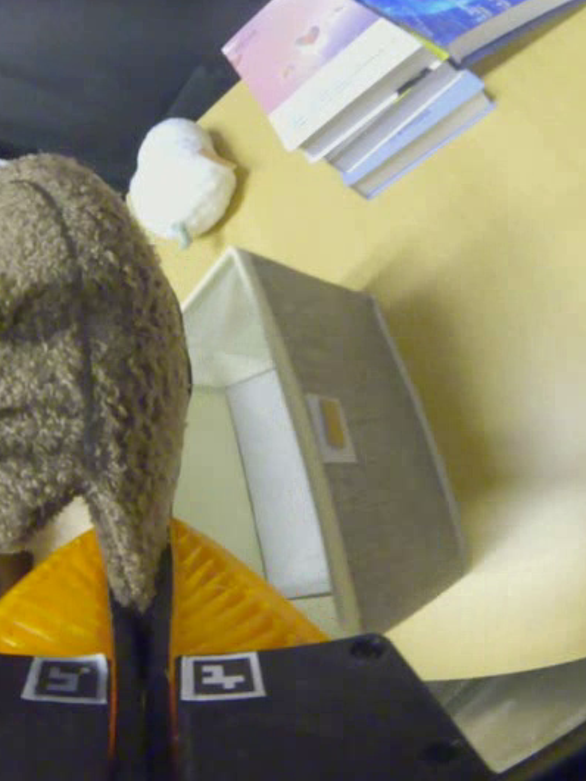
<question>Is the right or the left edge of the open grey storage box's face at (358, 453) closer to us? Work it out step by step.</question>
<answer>Normal (right, down, forward): x=0.74, y=-0.42, z=-0.52
Result: Left</answer>
